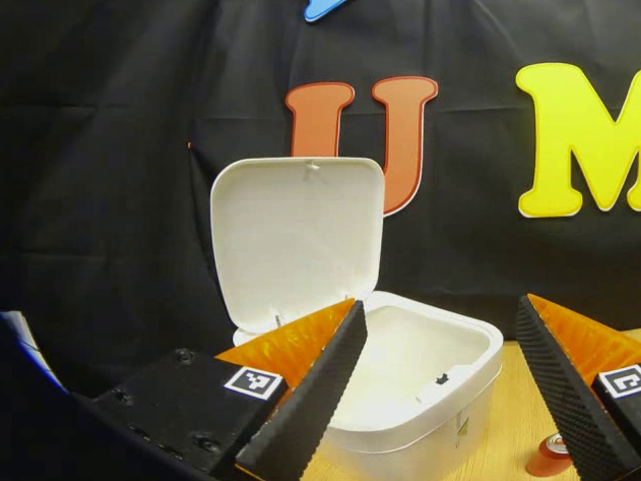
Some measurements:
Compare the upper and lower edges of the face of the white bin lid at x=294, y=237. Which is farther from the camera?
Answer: lower
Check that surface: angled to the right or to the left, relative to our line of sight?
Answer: right
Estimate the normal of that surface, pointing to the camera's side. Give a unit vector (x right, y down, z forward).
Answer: (0.62, 0.32, -0.72)
